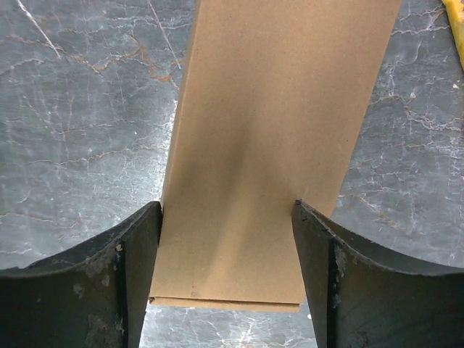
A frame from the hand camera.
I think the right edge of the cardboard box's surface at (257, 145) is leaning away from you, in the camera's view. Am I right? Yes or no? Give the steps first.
Normal (right, down, forward): (0.11, 0.22, -0.97)
Result: yes

